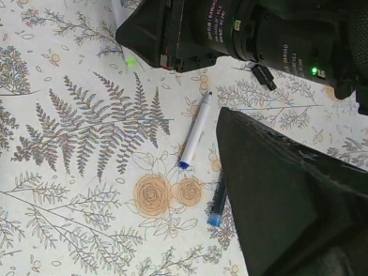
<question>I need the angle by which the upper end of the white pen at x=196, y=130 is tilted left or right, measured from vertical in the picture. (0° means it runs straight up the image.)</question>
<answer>20° right</answer>
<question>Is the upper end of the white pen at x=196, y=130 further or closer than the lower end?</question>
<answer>further</answer>
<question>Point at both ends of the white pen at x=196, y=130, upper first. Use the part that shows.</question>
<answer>x=210, y=91 and x=182, y=169</answer>
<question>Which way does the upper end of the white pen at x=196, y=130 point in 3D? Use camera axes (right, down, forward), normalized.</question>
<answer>(0.34, -0.90, 0.28)</answer>
